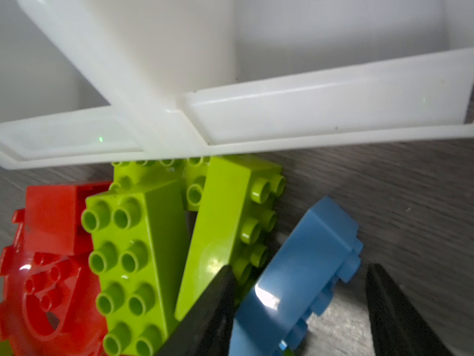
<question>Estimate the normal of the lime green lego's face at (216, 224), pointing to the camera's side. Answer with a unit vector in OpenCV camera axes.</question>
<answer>(-0.51, 0.09, -0.86)</answer>
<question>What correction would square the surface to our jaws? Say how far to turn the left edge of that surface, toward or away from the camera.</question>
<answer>turn it 17° toward the camera</answer>
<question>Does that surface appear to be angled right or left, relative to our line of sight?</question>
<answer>left</answer>
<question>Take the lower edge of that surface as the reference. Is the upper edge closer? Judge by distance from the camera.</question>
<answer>yep</answer>
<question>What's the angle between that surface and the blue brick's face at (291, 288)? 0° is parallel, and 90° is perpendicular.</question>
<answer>0°</answer>
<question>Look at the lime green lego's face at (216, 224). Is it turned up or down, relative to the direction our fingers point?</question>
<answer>up</answer>
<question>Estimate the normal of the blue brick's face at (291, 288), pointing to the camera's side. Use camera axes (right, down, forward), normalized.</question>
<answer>(-0.51, 0.09, -0.86)</answer>
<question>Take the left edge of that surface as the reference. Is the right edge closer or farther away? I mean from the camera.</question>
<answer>closer</answer>
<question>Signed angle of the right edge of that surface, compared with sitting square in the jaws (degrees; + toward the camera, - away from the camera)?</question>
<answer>17</answer>
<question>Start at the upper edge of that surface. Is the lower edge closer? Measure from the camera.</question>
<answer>nope</answer>
